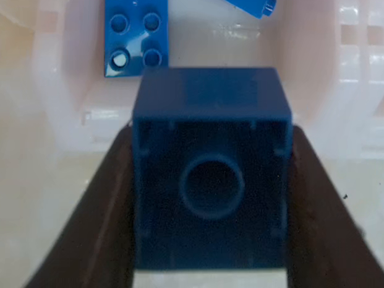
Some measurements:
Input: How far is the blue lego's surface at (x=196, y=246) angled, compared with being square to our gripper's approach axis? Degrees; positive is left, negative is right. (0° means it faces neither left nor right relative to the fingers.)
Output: -1
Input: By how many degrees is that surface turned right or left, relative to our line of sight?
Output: 1 degree left
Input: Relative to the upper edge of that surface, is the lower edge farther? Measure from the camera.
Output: yep
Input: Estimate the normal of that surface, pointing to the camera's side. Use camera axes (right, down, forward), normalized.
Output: [-0.03, 0.47, -0.88]
